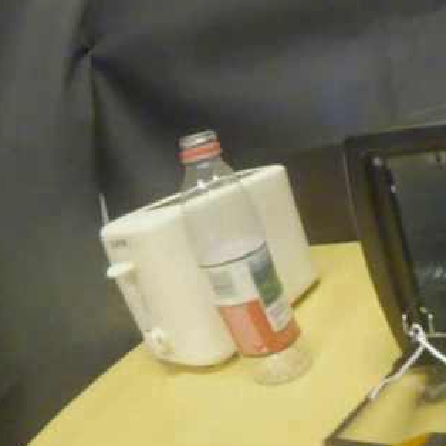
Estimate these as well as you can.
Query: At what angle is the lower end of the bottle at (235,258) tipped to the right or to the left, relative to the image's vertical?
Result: 20° right
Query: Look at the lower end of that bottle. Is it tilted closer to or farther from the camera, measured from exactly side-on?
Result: farther
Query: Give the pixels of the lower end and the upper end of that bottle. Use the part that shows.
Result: (290,379) and (198,132)
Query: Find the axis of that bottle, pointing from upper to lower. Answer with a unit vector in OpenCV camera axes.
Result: [0.30, 0.95, 0.09]
